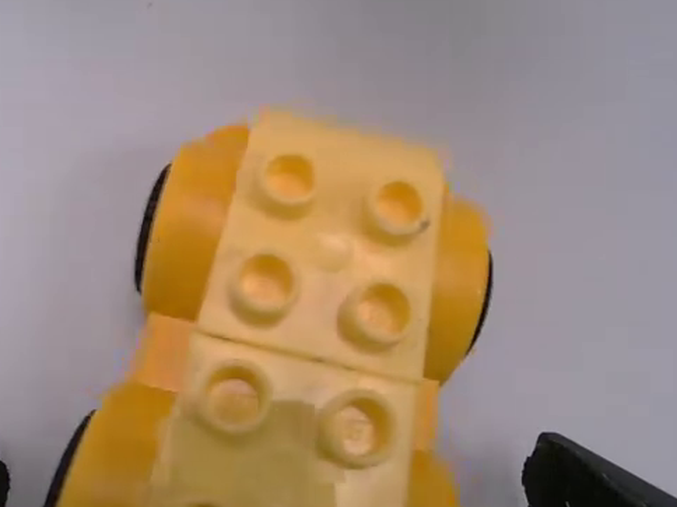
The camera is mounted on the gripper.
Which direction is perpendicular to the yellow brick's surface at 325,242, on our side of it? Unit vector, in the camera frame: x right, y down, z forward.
x=0.23, y=-0.40, z=-0.89

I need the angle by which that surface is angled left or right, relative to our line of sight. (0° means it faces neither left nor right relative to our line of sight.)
Right by 13°.

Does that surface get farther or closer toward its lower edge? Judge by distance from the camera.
Closer.

